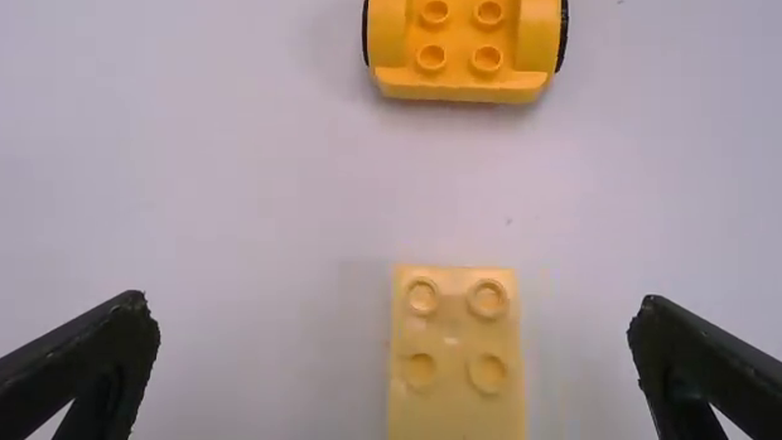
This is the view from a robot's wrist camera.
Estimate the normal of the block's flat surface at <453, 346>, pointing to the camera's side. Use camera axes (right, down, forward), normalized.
x=-0.12, y=-0.18, z=-0.98
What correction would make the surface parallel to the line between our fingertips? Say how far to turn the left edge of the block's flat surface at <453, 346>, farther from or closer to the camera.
turn it 7° closer to the camera
